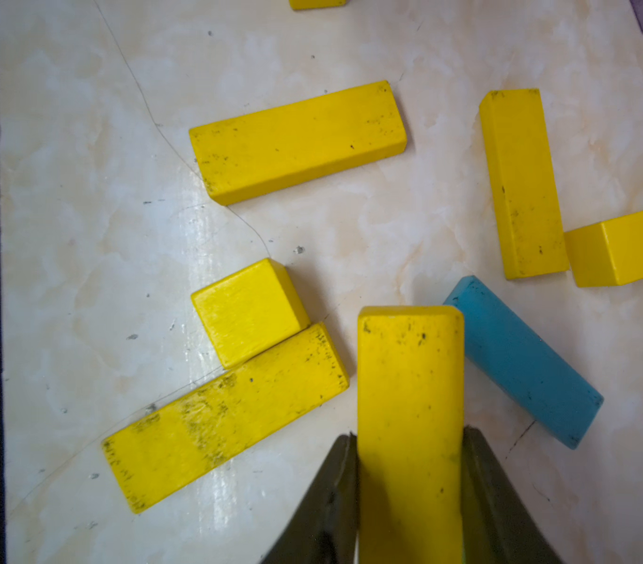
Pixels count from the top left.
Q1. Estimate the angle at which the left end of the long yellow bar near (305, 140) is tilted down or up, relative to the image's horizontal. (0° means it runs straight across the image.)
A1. down by 16 deg

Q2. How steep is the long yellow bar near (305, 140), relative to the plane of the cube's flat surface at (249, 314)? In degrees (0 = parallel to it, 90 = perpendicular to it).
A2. 0 deg

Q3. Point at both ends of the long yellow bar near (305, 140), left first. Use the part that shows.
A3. (198, 172) and (401, 112)

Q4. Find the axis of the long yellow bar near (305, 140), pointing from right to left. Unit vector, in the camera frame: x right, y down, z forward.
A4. (-0.94, 0.34, 0.08)

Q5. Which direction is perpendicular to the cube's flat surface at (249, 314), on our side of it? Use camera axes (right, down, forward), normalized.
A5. (-0.11, -0.05, -0.99)

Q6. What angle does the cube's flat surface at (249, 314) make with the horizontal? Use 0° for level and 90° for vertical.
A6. 1 deg

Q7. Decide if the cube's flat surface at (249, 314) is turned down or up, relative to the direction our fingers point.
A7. up

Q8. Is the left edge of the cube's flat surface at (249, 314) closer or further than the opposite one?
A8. further

